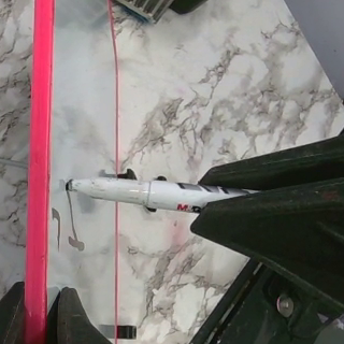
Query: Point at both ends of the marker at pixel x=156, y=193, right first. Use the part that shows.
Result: x=252, y=200 and x=66, y=188
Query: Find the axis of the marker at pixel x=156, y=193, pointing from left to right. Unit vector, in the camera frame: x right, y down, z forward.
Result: x=0.99, y=0.07, z=-0.08
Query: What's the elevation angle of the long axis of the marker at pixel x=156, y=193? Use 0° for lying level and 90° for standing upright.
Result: 44°
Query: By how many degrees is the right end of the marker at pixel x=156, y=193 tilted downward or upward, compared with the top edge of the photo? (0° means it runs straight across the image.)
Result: Down by 4°
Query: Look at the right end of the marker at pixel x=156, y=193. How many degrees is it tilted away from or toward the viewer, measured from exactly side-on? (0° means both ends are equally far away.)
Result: Toward by 7°
